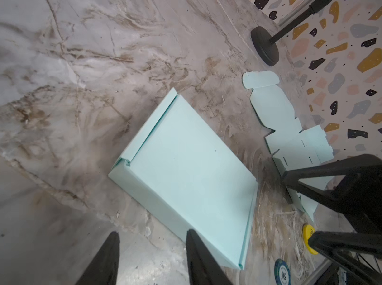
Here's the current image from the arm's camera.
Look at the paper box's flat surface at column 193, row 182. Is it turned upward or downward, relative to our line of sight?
up
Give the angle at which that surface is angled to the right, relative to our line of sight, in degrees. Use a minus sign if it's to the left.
43
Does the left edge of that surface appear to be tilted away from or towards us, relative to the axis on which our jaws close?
towards
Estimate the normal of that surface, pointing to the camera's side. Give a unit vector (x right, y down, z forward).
(0.66, -0.30, -0.68)
